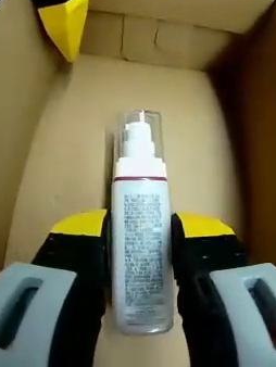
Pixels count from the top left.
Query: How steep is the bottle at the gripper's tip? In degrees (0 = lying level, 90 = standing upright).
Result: 8°.
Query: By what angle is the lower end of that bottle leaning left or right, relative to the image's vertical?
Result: Right by 1°.
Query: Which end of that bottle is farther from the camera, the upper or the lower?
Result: The upper end.
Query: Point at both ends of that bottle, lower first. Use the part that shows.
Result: <141, 334> and <139, 111>
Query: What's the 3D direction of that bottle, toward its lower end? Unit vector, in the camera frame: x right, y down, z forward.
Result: [0.01, 0.92, -0.38]
